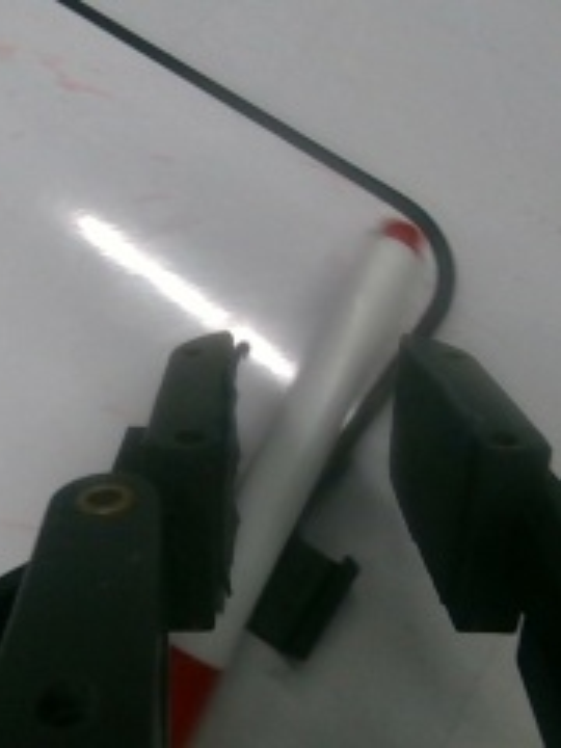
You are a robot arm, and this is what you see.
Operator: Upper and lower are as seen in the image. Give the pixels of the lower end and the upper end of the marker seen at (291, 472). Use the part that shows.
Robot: (164, 741) and (407, 223)
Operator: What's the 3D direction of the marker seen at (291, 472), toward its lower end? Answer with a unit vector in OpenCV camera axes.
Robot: [-0.42, 0.82, -0.39]
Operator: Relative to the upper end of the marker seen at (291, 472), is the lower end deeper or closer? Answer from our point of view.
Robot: Closer.
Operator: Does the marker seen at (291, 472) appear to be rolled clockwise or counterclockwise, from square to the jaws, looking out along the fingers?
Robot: CW.
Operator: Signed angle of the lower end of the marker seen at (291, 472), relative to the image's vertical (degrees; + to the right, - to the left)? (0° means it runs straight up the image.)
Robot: -25
